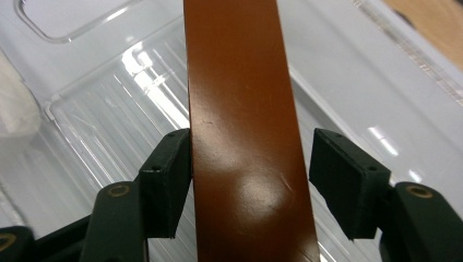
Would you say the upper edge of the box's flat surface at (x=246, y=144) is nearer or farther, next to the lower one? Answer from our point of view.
farther
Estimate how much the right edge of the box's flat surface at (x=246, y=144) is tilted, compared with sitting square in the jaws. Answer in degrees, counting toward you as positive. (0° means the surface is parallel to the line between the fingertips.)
-1
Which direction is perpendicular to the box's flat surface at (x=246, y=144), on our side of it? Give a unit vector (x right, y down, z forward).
(0.03, -0.29, -0.96)
